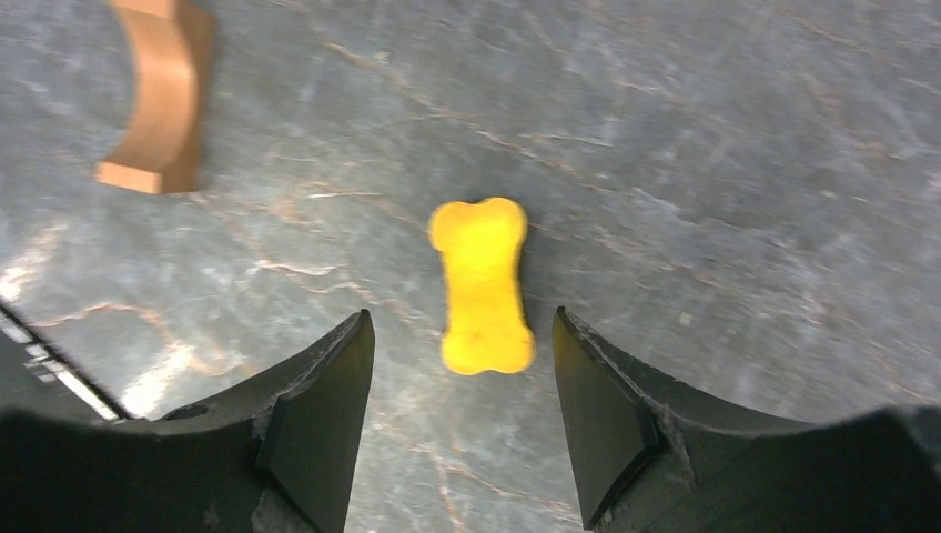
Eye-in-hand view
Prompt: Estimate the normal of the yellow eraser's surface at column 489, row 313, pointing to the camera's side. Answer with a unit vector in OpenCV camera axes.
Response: [-0.04, 0.22, -0.98]

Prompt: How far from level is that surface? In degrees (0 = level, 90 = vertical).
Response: 3°

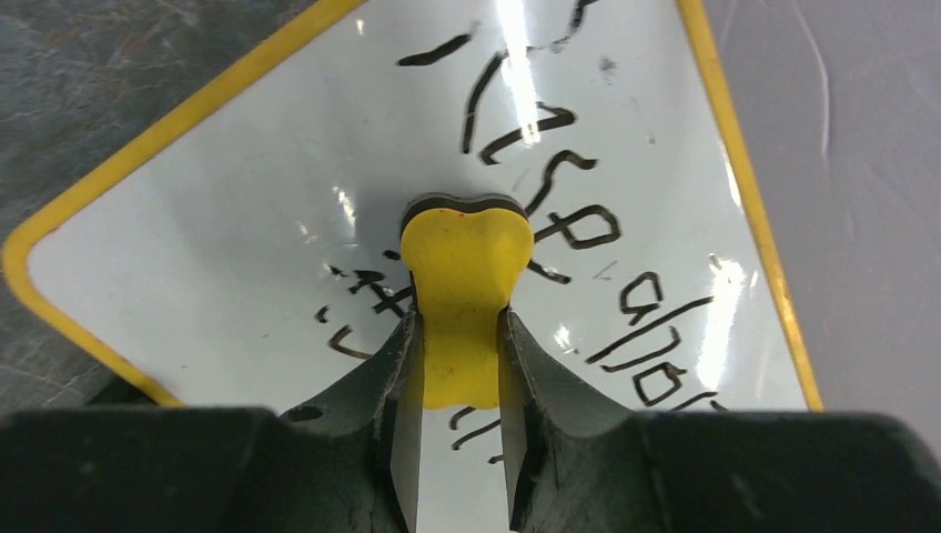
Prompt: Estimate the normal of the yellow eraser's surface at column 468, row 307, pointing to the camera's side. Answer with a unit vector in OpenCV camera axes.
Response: [0.05, 0.42, -0.91]

